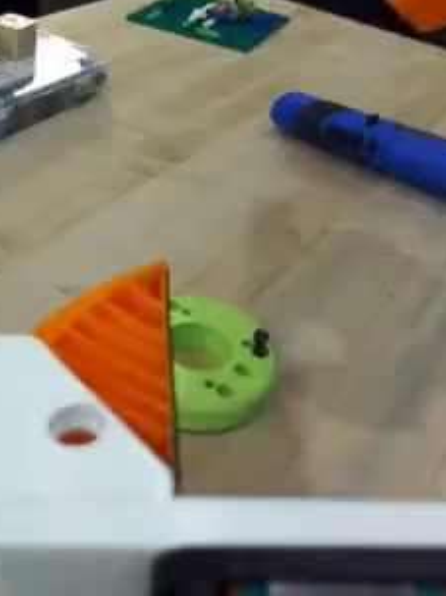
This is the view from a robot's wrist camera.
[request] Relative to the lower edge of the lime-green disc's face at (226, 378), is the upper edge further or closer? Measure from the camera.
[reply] Further.
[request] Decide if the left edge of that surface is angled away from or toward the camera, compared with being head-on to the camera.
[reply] Toward.
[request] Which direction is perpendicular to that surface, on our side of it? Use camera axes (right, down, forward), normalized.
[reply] (0.18, -0.77, -0.61)
